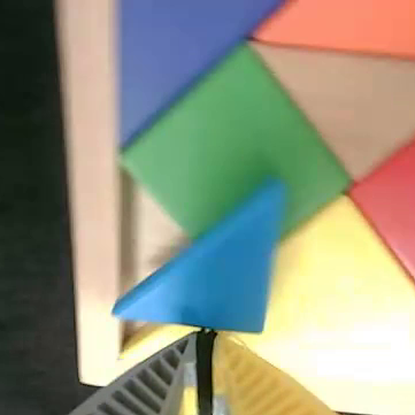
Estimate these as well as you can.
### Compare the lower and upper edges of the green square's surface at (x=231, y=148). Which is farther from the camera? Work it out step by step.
Normal (right, down, forward): (-0.09, 0.32, -0.94)
Result: Lower.

